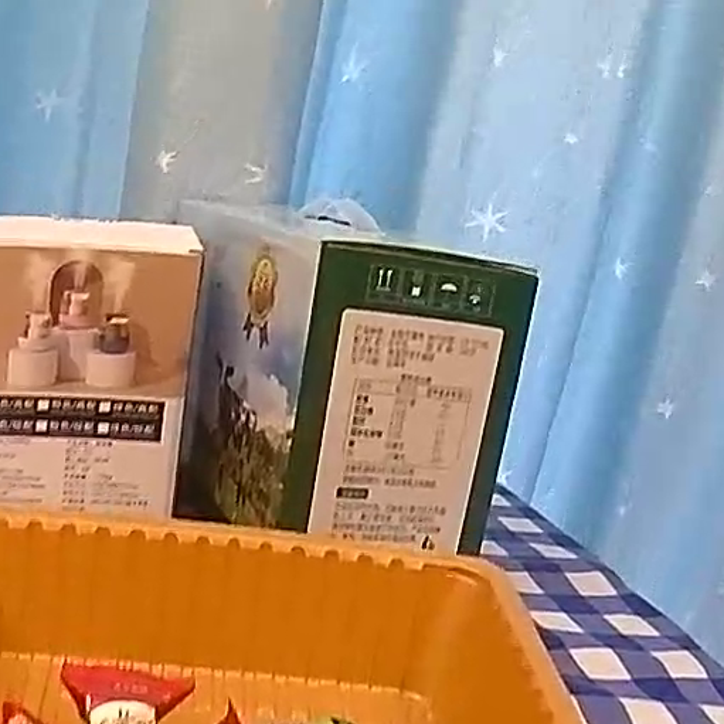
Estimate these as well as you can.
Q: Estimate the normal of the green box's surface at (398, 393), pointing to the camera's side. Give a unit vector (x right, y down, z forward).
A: [0.36, 0.24, -0.90]
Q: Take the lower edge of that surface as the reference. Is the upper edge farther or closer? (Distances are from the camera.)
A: Closer.
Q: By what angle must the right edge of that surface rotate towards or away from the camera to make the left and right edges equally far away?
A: Turn it towards the camera by 24 degrees.
